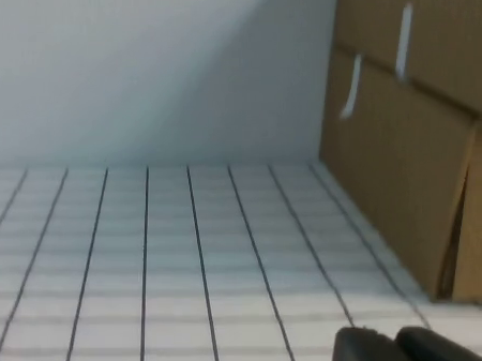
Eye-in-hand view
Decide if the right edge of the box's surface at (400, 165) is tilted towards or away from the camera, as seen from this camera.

Towards.

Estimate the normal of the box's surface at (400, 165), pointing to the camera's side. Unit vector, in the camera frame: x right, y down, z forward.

x=-0.99, y=0.02, z=-0.17

